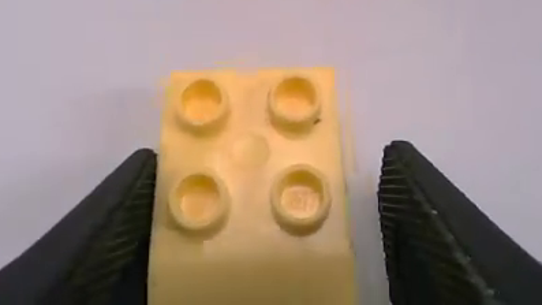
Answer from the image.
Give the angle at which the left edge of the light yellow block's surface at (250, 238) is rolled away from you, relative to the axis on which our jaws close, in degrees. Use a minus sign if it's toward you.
-1

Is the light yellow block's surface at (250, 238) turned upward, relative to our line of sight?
Yep

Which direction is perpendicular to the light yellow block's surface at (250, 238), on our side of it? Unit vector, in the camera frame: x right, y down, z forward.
[0.02, -0.32, -0.95]

